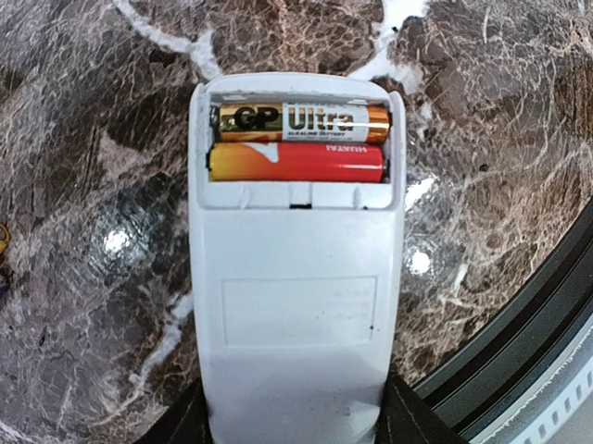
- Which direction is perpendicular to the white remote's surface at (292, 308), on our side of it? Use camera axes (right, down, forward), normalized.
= x=0.10, y=0.06, z=-0.99
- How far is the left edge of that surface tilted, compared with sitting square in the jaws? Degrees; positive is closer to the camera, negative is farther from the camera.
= 5
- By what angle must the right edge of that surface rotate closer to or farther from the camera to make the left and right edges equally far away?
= Turn it 5 degrees closer to the camera
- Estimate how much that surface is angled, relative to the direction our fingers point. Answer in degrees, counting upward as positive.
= 20
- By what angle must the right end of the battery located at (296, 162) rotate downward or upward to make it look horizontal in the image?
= Turn it 2 degrees up
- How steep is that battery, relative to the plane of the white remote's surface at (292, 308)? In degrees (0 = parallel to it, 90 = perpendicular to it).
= 1 degree
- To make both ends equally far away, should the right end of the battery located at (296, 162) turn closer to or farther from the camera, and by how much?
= Turn it 5 degrees closer to the camera
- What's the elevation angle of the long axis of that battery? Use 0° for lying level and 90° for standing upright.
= 1 degree
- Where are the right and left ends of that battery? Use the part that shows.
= (384, 166) and (207, 161)
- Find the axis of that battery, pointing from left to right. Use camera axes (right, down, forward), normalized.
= x=1.00, y=0.01, z=0.09
